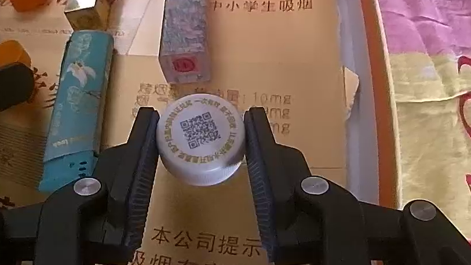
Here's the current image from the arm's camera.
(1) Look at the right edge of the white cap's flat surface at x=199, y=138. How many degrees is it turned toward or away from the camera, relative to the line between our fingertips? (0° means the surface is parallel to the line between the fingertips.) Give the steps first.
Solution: Normal (right, down, forward): x=0.00, y=-0.38, z=-0.92
Line between the fingertips: x=1.00, y=-0.01, z=0.09
Result: Toward by 5 degrees
